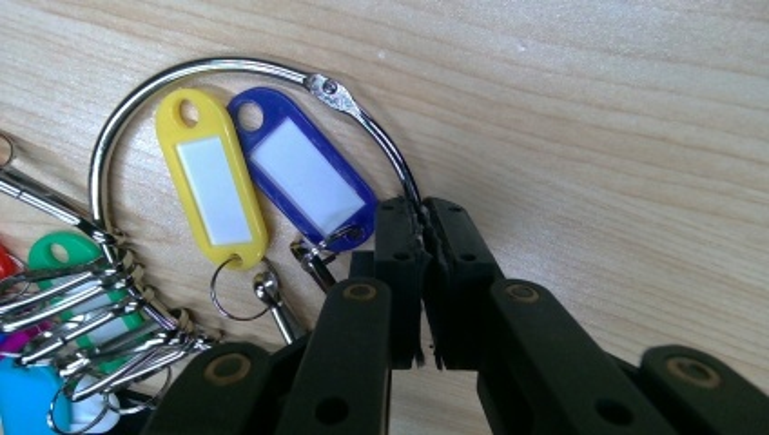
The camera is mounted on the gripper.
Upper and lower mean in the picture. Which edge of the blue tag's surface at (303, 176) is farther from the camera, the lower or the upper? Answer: lower
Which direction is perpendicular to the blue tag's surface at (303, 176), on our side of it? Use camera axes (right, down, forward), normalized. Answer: [-0.02, 0.36, -0.93]
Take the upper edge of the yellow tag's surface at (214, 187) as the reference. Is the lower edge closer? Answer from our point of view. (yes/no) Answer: no
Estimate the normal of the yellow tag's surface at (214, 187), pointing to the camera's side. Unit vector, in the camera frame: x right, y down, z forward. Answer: [-0.01, 0.34, -0.94]
